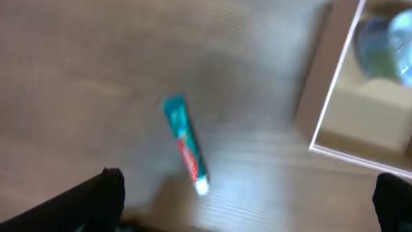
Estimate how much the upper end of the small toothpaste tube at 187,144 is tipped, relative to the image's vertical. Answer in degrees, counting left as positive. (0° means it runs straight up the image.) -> 19
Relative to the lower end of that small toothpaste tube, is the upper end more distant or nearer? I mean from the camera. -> nearer
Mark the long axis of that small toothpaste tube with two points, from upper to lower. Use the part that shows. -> 170,96 and 205,194
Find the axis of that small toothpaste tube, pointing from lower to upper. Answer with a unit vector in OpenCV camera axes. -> [-0.32, -0.94, -0.12]
